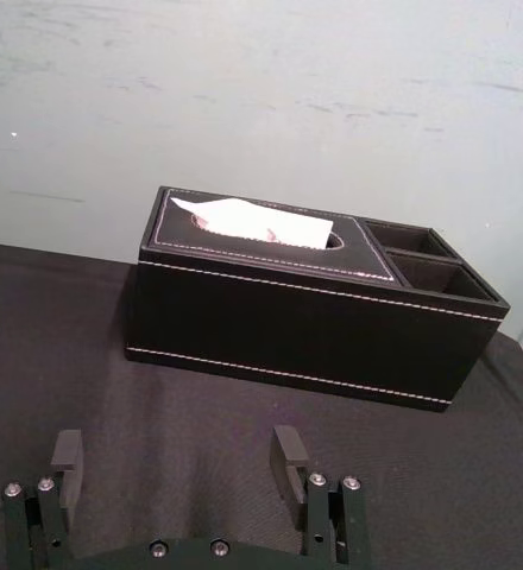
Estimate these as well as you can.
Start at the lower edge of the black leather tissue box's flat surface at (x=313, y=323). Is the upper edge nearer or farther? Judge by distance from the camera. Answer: Nearer
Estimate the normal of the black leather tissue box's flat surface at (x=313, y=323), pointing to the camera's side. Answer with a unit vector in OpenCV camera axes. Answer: [0.07, 0.51, -0.86]
